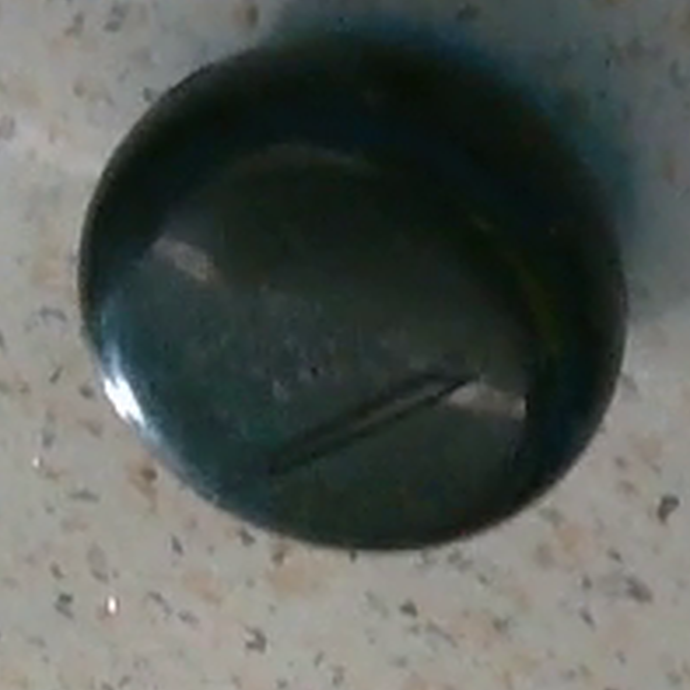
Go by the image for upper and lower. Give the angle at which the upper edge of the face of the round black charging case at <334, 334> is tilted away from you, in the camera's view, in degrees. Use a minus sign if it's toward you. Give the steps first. Normal (right, down, forward): x=-0.19, y=0.54, z=-0.82
Result: -33
